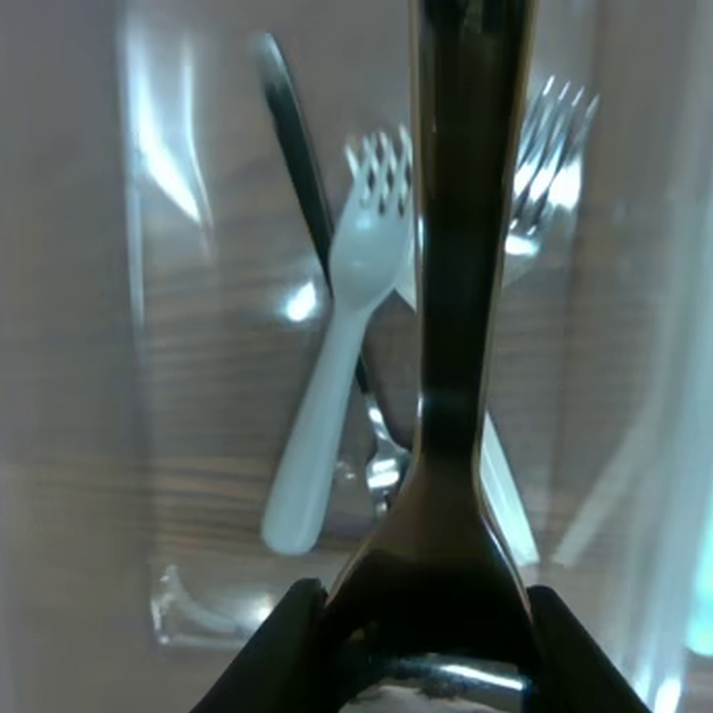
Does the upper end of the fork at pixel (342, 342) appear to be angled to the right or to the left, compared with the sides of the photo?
to the right

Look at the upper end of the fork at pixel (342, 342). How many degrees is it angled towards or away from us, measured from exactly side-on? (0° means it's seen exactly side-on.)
towards us by 15 deg

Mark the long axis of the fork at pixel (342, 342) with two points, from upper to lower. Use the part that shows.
(401, 130) and (283, 554)

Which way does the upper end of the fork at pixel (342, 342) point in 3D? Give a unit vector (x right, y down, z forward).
[0.27, -0.93, -0.25]

